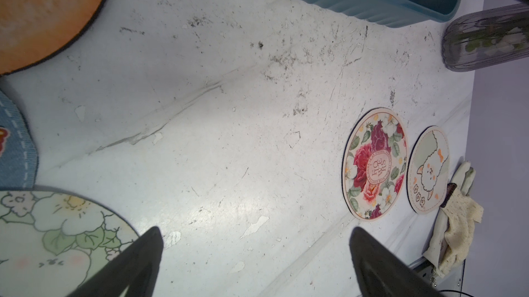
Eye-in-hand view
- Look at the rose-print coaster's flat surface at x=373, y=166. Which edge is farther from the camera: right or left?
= Right.
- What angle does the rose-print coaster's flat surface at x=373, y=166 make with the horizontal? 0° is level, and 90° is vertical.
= 0°.
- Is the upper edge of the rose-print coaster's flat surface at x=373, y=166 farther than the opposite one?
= No.
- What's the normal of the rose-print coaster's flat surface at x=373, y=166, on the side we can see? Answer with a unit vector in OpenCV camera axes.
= x=0.46, y=0.16, z=-0.87
